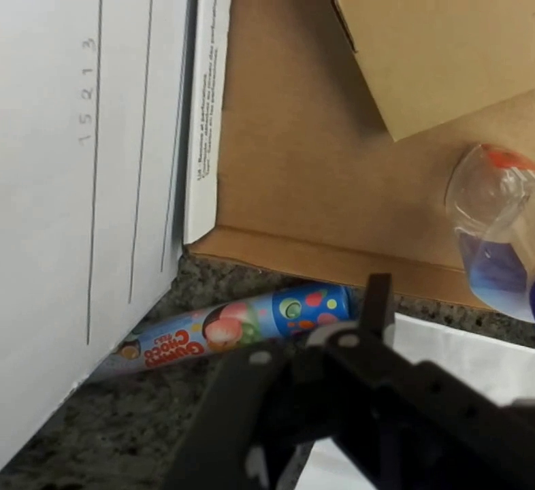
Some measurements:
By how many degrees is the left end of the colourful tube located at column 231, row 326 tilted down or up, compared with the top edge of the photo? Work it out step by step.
Ends: left column 88, row 365; right column 348, row 293
Result: 15 deg down

